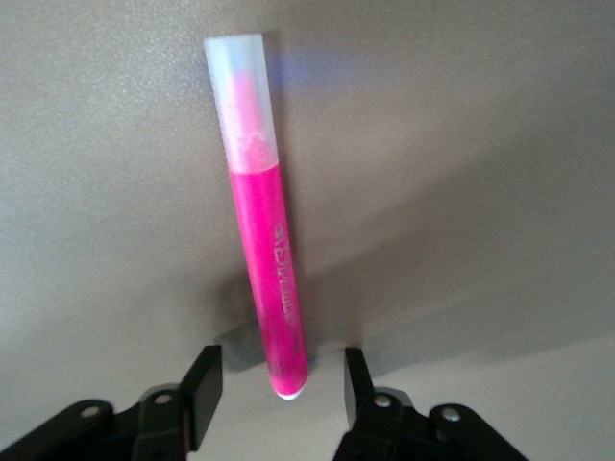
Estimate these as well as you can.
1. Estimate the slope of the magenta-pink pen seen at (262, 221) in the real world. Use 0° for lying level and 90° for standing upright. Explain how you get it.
Ends: lower (291, 399); upper (232, 35)
Axis, upper to lower (right, down, forward): x=0.10, y=0.91, z=0.40
Up: x=-0.07, y=0.45, z=-0.89
Result: 2°
